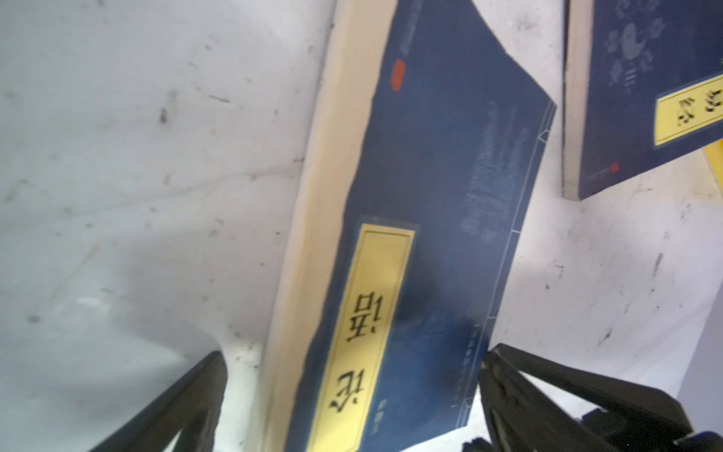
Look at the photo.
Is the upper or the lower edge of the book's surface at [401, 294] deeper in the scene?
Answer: lower
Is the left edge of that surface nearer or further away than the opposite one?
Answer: nearer
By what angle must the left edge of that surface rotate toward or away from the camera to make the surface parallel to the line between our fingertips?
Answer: turn it away from the camera by 28 degrees
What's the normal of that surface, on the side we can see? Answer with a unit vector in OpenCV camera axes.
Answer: (0.50, 0.20, -0.84)
